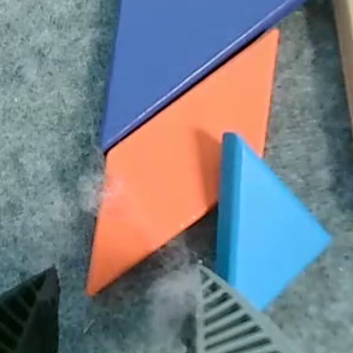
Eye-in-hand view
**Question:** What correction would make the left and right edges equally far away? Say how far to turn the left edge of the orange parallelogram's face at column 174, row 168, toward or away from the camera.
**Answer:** Turn it 2° away from the camera

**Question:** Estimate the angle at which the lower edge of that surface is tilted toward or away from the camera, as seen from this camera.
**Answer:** 7° toward the camera

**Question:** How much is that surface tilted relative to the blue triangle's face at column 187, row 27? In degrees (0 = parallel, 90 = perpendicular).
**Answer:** 3°

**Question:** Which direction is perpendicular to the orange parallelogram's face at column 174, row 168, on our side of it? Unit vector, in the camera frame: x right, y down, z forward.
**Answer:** [0.03, -0.11, -0.99]

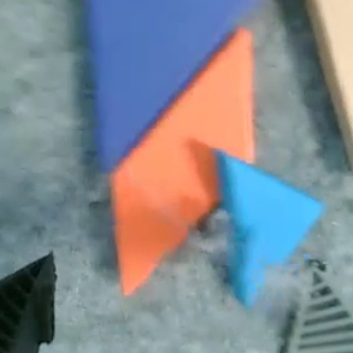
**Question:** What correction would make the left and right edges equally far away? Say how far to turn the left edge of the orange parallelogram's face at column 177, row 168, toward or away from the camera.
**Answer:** Turn it 3° away from the camera

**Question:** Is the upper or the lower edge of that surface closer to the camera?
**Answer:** The upper edge

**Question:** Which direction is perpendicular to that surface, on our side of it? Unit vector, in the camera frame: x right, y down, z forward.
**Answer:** [0.05, 0.21, -0.98]

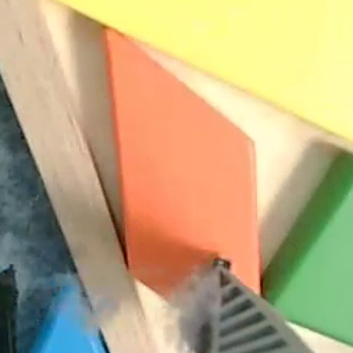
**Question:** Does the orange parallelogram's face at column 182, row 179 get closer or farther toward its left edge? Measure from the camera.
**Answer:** Closer

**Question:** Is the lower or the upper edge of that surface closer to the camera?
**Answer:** The upper edge

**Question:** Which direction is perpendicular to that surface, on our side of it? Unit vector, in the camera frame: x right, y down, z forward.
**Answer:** [0.15, 0.31, -0.94]

